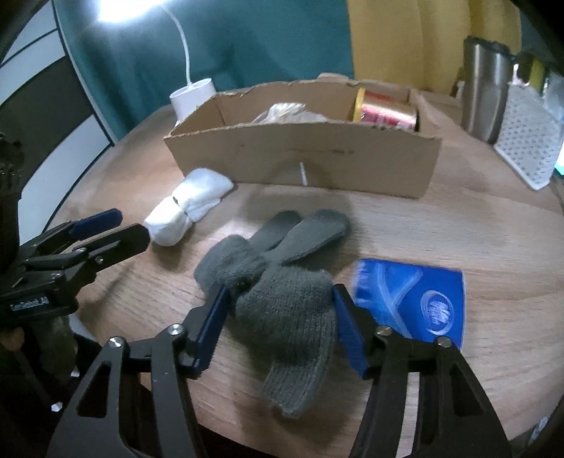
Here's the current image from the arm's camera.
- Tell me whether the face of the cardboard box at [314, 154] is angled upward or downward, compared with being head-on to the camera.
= Down.
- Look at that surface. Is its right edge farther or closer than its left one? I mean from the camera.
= Closer.
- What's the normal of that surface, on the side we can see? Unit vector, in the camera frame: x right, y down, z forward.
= x=-0.26, y=0.84, z=-0.48
